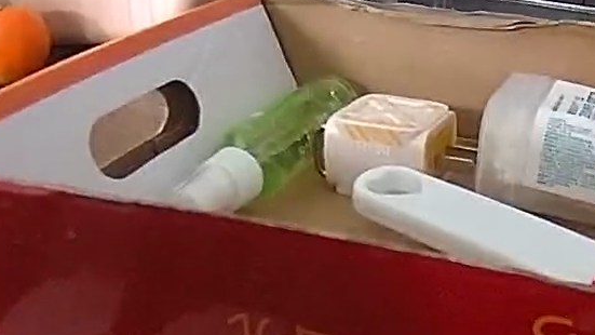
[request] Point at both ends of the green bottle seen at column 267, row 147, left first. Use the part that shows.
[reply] column 187, row 216 and column 349, row 80
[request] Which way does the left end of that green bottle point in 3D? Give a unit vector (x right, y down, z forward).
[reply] (-0.48, 0.45, -0.76)
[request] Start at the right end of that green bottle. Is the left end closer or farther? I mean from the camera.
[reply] Closer
